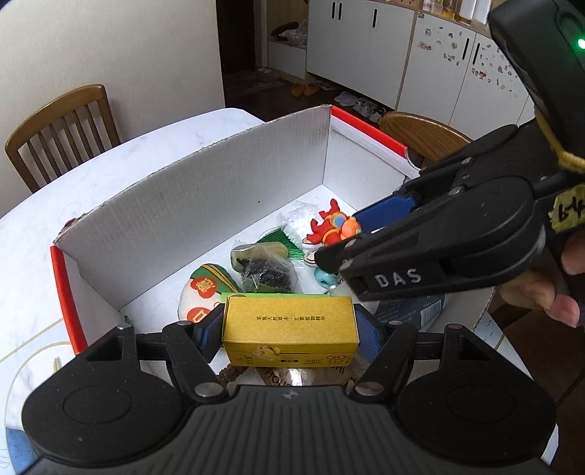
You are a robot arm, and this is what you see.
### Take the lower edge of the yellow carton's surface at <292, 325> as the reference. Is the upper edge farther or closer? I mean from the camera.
farther

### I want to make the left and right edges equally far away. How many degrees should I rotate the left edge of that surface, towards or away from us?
turn it 3 degrees towards us

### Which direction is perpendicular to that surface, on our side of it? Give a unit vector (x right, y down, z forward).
x=-0.04, y=-0.75, z=-0.65

